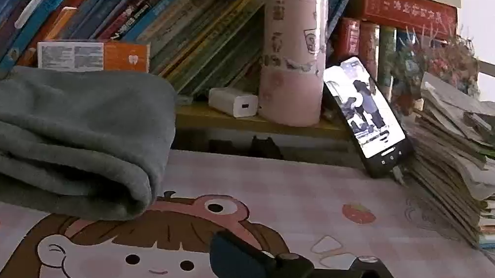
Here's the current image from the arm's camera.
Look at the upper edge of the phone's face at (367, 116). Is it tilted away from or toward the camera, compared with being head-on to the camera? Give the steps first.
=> Normal (right, down, forward): [-0.07, -0.37, -0.93]
Result: Away from the camera.
